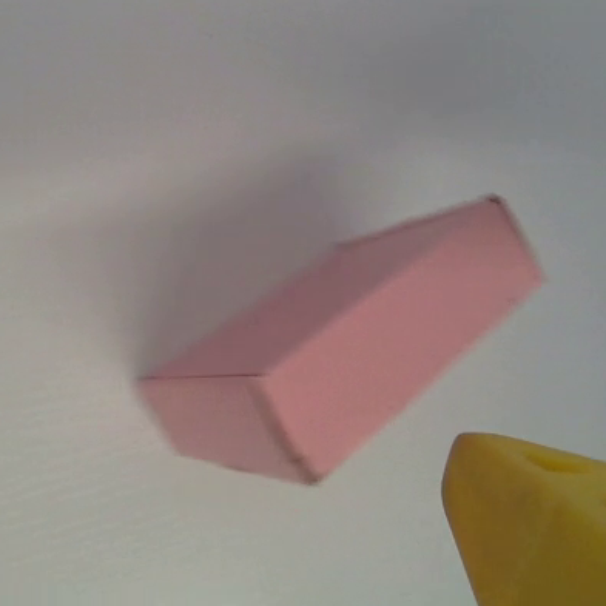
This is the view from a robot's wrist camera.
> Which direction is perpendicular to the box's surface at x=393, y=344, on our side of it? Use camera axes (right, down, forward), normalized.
[0.59, -0.16, -0.79]
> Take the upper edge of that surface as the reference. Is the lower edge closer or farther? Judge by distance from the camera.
Closer
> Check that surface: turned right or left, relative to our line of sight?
Right
